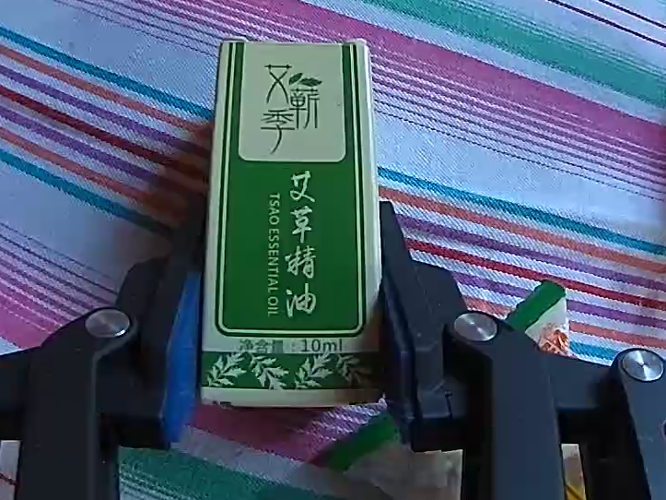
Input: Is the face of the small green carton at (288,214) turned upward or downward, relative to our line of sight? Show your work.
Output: Normal (right, down, forward): [0.04, -0.20, -0.98]
Result: upward
